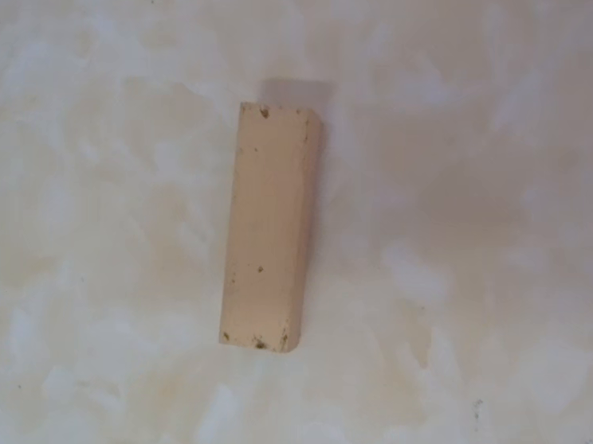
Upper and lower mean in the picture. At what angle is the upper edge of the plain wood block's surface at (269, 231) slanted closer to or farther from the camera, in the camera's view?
farther by 2 degrees
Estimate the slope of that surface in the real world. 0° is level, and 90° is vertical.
2 degrees
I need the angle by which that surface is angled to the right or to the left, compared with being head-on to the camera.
left by 18 degrees
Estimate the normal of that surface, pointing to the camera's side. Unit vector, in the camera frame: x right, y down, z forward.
(-0.26, -0.05, -0.96)
